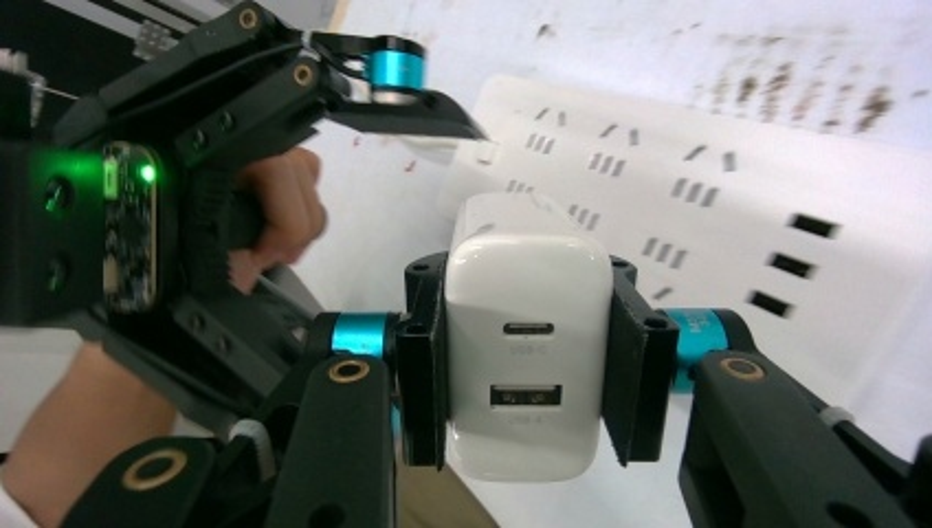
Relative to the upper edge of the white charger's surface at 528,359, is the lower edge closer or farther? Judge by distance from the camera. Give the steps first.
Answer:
Normal (right, down, forward): [-0.03, 0.25, -0.97]
Result: farther
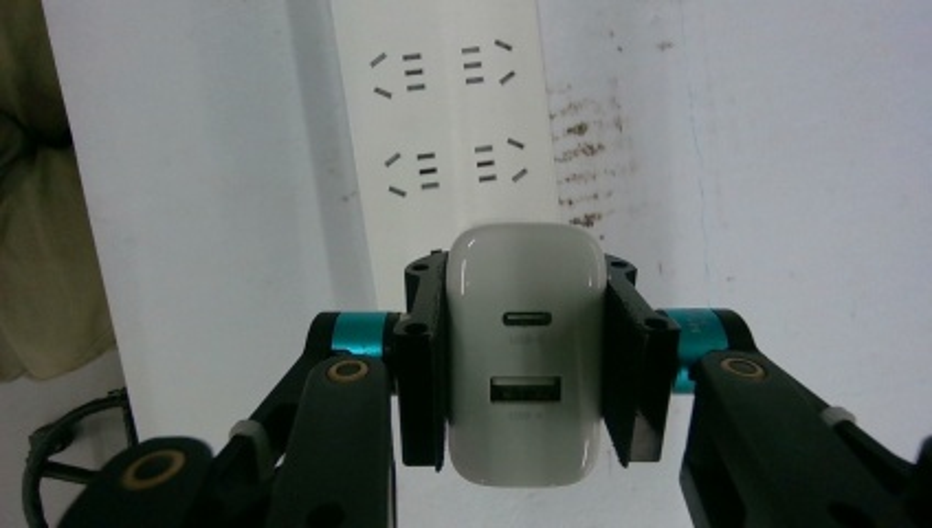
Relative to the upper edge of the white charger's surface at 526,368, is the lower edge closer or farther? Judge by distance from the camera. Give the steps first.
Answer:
Normal (right, down, forward): [-0.03, 0.12, -0.99]
Result: farther
